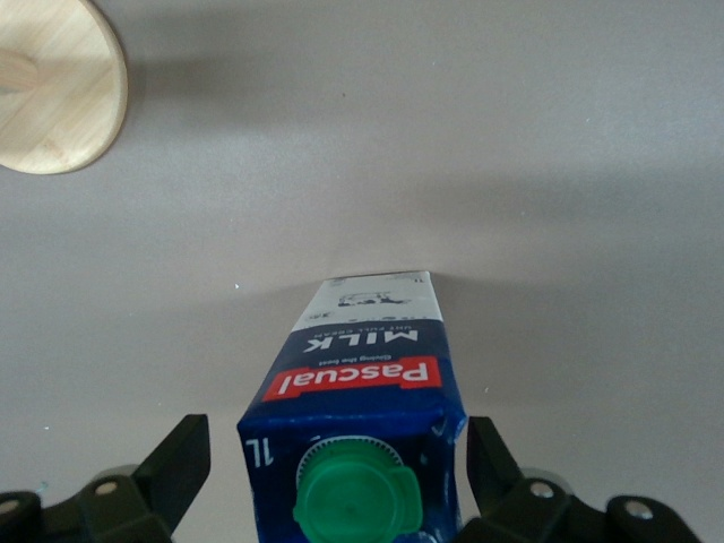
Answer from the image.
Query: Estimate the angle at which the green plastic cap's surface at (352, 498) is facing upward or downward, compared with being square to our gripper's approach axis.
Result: 4° down
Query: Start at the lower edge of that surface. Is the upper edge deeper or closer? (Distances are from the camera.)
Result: Closer
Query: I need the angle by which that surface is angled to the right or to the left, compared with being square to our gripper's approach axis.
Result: 3° left
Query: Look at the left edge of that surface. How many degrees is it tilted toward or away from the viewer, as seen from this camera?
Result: 6° away
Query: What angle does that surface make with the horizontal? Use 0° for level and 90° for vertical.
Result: 4°
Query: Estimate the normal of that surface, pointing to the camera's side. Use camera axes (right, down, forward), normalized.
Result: [-0.06, 0.14, -0.99]
